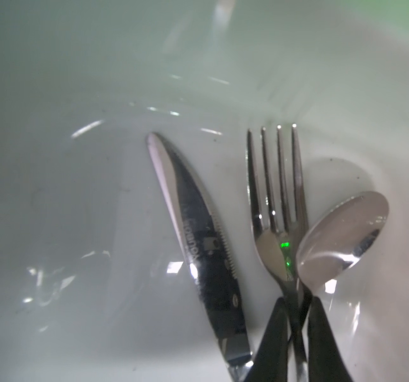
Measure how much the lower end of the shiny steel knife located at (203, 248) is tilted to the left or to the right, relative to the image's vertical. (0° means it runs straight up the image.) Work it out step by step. Ends: lower (247, 376); upper (162, 131)
Result: 19° right
